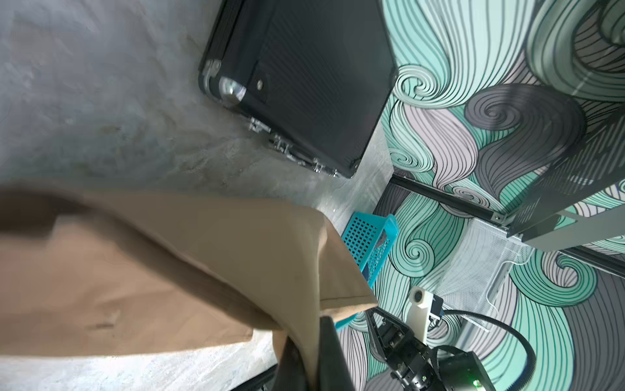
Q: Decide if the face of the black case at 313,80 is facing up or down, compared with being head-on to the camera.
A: down
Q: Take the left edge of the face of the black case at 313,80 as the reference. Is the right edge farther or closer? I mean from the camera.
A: farther
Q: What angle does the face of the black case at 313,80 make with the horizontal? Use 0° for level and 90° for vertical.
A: 2 degrees
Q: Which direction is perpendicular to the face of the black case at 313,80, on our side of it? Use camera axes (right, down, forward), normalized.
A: x=0.78, y=0.36, z=-0.52
